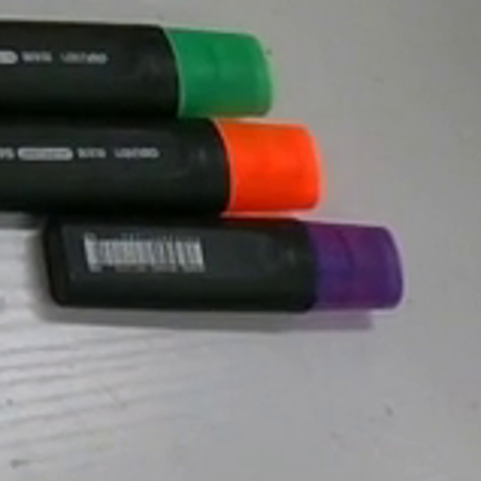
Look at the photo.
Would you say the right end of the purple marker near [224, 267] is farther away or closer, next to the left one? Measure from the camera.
Farther away
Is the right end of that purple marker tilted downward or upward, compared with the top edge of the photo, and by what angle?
0 degrees
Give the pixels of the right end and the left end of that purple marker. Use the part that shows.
[401, 268] and [44, 266]
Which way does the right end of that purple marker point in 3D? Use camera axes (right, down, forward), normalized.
[0.87, 0.02, 0.50]
